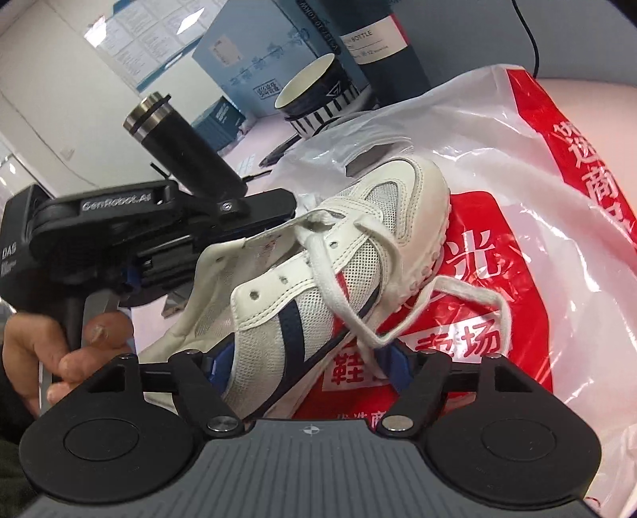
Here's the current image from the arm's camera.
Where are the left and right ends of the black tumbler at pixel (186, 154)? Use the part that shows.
(137, 105) and (236, 203)
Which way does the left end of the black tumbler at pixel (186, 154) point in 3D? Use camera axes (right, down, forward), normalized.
(-0.56, -0.60, -0.57)
